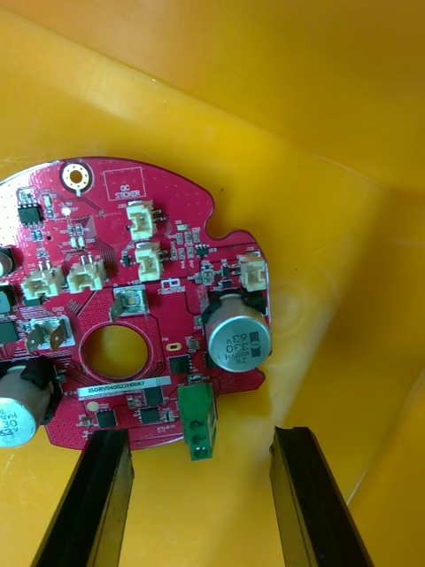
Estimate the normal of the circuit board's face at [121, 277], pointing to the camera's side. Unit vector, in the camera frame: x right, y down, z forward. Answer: [0.11, 0.35, -0.93]
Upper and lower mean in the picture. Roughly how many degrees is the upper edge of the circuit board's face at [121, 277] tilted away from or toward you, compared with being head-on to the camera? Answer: 20 degrees toward me
